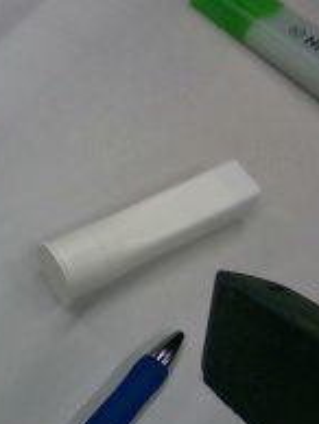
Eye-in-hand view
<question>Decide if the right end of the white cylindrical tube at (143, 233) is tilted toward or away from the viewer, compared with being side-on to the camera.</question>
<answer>Away</answer>
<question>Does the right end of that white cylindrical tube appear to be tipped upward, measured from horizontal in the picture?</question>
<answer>Yes</answer>
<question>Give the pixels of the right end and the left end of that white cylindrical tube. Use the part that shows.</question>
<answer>(253, 179) and (46, 279)</answer>
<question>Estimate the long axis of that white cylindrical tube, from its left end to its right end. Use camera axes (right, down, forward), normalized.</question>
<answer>(0.78, -0.38, 0.50)</answer>
